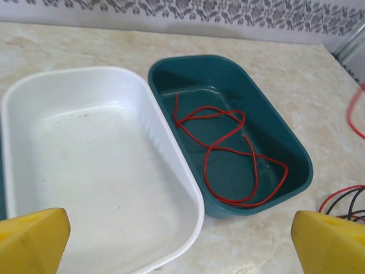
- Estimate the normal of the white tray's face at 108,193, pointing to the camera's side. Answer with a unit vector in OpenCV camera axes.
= x=0.23, y=-0.55, z=-0.80
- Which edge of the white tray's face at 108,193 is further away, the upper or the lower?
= the upper edge
